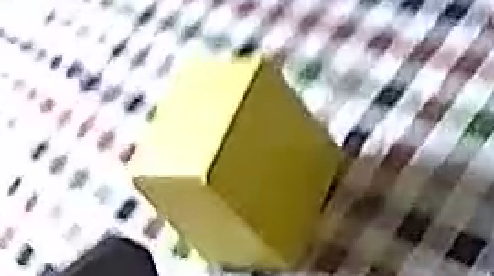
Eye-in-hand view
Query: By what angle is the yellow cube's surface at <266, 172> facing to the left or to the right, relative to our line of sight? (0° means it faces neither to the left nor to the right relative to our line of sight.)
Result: 43 deg right
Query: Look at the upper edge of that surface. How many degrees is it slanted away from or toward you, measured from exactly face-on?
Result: 4 deg toward
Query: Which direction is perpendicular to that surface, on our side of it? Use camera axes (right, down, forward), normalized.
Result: x=0.67, y=0.04, z=-0.74
